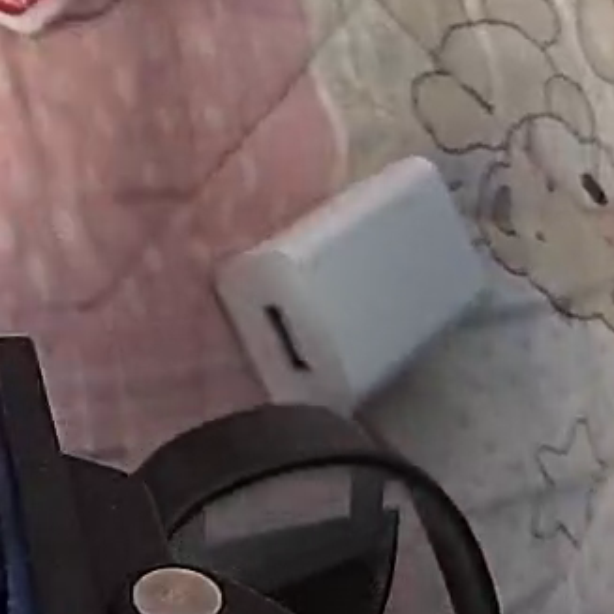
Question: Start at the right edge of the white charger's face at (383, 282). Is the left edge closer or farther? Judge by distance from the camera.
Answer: closer

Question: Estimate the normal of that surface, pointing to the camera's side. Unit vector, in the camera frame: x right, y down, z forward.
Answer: (0.65, -0.15, -0.74)

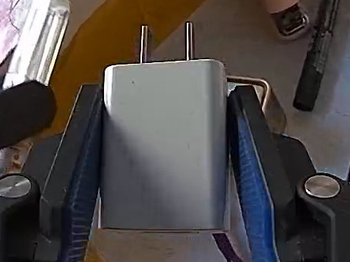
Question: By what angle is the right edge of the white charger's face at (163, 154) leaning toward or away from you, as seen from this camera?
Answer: 13° toward me

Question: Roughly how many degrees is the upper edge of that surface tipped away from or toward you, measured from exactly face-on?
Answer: 4° away from me

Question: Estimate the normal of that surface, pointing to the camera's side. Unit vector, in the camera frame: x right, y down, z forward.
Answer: (-0.19, -0.12, -0.97)

